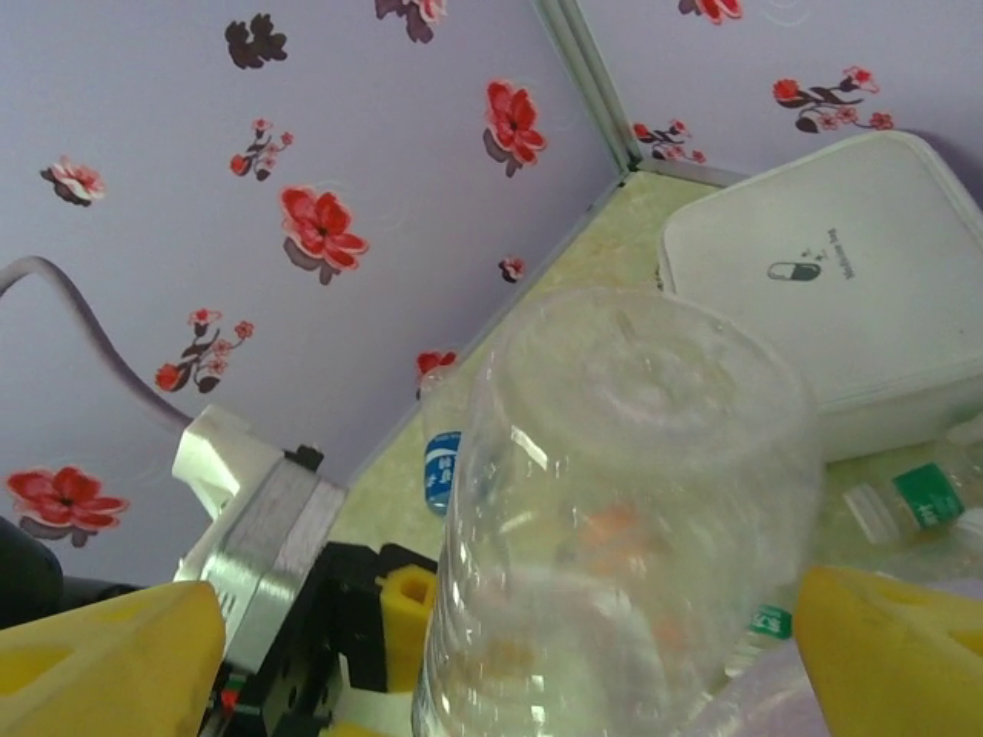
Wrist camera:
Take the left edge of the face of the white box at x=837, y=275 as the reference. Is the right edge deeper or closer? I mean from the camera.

closer

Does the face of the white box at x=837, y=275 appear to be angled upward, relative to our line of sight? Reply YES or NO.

YES

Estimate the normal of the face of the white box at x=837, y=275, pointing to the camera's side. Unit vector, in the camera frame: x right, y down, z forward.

x=-0.52, y=-0.52, z=-0.67

